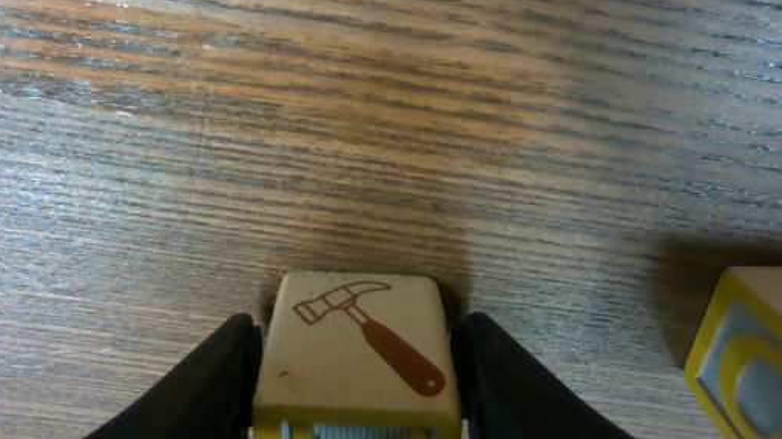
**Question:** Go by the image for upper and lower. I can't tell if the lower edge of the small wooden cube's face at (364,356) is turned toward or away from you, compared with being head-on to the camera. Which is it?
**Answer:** toward

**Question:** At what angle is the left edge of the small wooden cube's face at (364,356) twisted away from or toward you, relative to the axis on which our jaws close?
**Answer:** 1 degree toward

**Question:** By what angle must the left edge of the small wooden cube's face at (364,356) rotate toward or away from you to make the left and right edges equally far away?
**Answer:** turn it 2 degrees away from me

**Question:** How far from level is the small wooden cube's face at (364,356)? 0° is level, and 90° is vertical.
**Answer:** 87 degrees

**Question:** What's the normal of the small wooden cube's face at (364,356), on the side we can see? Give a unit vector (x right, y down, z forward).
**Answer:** x=0.05, y=-0.82, z=-0.56

